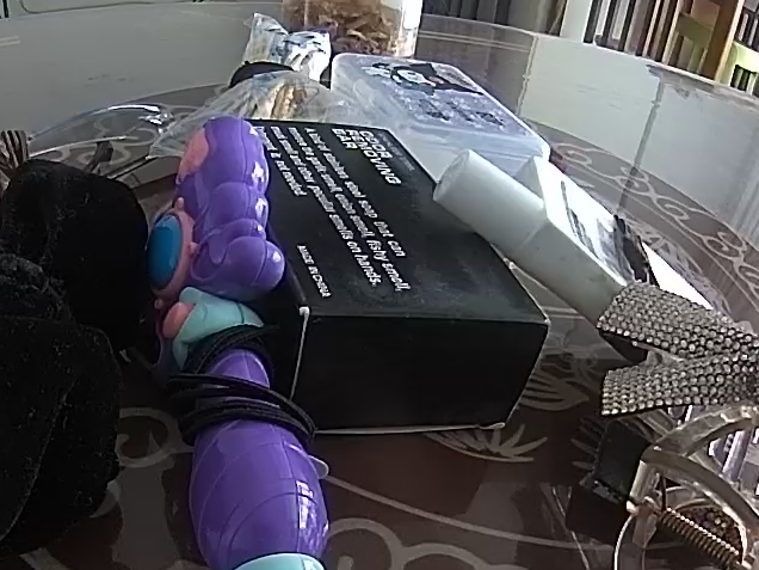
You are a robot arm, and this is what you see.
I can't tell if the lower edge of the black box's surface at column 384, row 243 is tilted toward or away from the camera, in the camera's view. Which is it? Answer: toward the camera
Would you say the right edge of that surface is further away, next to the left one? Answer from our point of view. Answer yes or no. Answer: yes
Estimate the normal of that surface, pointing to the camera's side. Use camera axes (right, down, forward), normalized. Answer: [0.22, -0.82, -0.53]
